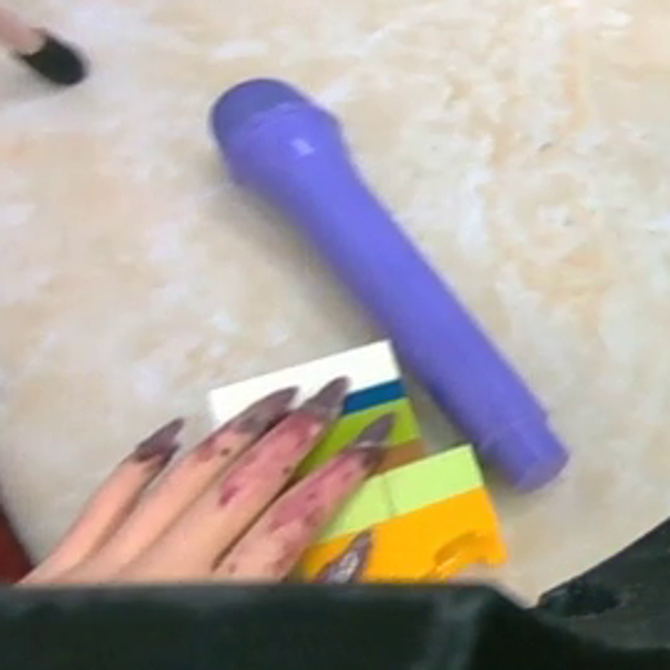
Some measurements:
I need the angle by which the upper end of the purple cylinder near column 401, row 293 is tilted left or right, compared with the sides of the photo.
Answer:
38 degrees left
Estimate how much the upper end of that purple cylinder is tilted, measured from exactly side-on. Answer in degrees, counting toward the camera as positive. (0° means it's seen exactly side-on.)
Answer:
-32
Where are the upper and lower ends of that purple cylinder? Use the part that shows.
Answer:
column 237, row 86 and column 549, row 479
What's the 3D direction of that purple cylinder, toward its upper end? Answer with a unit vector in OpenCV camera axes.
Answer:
x=-0.48, y=-0.71, z=0.52
